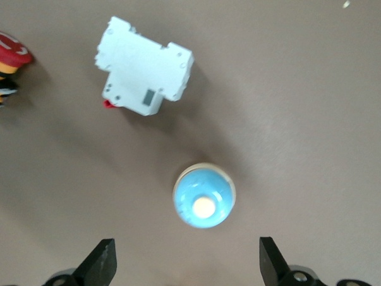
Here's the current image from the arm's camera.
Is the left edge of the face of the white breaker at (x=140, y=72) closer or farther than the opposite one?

farther

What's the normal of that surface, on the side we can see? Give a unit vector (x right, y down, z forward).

x=-0.08, y=0.16, z=-0.98

